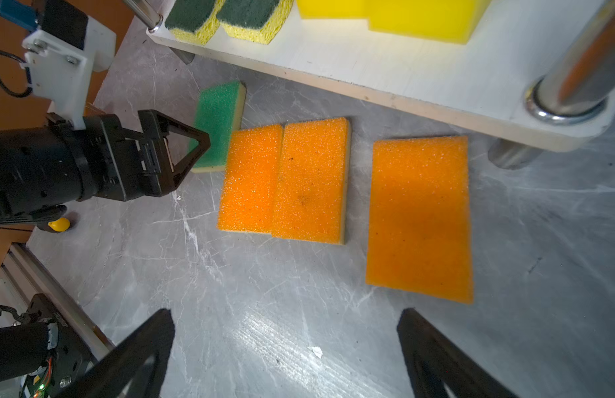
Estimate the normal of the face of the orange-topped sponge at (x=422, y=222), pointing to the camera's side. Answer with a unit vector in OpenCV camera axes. [-0.34, -0.24, -0.91]
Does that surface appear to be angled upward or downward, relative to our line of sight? Up.
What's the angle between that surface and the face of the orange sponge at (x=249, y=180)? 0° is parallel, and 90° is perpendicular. 1 deg.
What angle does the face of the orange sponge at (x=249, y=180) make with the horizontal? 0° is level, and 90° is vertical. 1 deg.
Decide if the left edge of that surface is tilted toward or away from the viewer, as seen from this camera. Away.
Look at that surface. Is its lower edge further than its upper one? No.
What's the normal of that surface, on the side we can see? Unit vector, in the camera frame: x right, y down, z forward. [-0.32, -0.24, -0.92]
